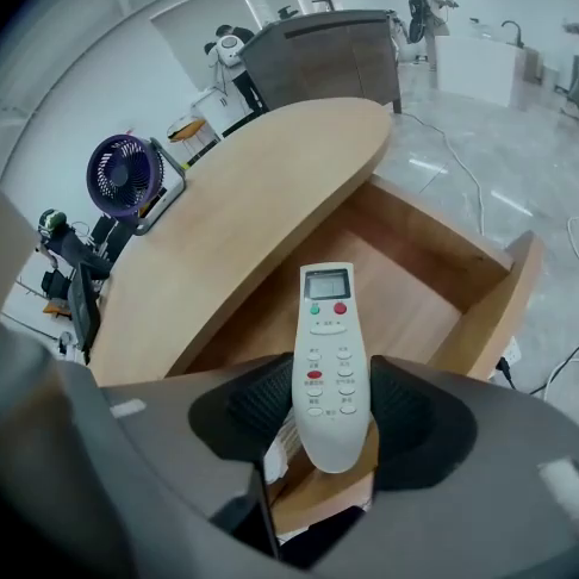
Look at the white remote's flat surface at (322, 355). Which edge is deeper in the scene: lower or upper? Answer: upper
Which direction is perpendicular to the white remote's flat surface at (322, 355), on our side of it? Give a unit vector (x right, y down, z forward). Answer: [-0.25, -0.50, -0.83]
